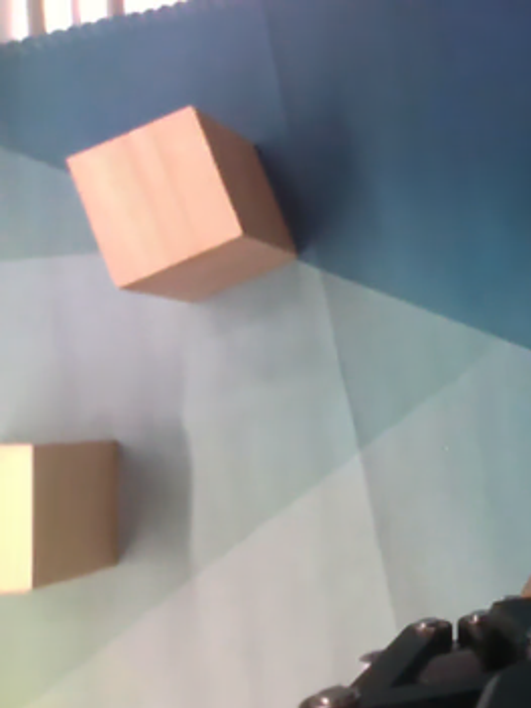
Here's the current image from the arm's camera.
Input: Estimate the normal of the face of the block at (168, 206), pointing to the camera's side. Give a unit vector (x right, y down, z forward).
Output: (-0.39, -0.04, -0.92)
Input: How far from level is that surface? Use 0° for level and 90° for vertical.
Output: 1 degree
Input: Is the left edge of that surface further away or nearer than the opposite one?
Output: further away
